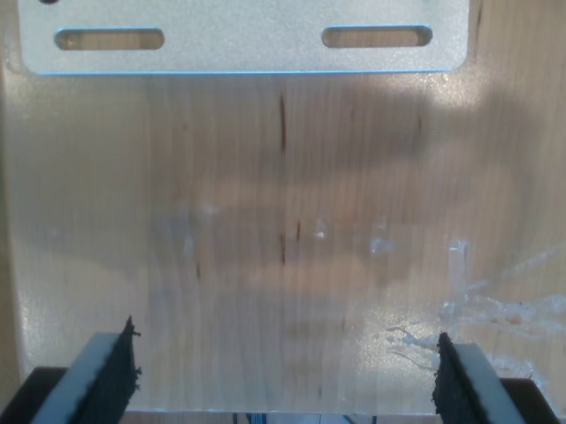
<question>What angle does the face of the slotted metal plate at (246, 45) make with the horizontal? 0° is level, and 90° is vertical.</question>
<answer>1 deg</answer>
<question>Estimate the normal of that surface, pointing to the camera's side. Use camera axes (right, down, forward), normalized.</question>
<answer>(-0.01, 0.24, -0.97)</answer>
